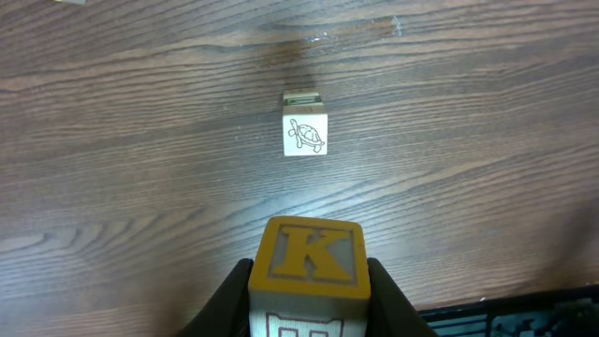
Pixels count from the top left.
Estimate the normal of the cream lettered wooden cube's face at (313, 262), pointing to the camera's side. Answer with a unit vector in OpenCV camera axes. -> [0.02, -0.84, -0.54]
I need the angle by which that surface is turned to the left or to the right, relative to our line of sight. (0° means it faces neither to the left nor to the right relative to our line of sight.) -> 3 degrees right
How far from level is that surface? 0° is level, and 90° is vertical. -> 81 degrees
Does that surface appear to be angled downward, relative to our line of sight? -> Nope
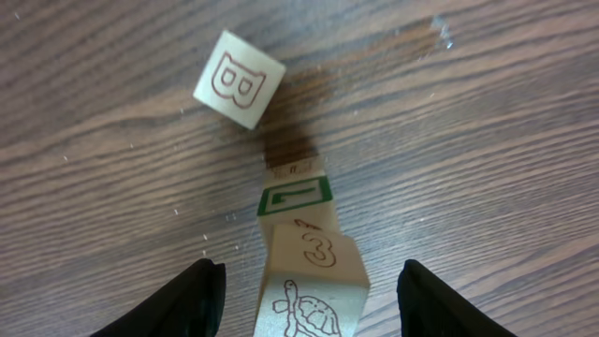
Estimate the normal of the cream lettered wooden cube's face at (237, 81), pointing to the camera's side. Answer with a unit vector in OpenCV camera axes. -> [0.02, 0.31, -0.95]
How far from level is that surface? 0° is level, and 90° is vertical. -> 1 degree
